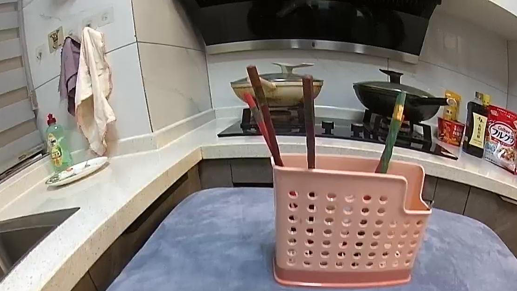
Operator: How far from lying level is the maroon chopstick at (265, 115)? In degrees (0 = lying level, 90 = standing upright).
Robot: 76 degrees
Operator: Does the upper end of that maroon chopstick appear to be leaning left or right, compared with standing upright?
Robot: left
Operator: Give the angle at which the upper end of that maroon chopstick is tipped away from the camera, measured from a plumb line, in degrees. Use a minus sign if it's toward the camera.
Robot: -8
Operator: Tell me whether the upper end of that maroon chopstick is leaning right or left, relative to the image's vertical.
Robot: left
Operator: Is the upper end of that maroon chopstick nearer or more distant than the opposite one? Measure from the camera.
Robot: nearer
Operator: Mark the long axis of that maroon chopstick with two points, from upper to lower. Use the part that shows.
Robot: (250, 65) and (279, 166)
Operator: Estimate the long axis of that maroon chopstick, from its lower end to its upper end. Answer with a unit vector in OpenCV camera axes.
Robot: (-0.24, -0.91, -0.35)
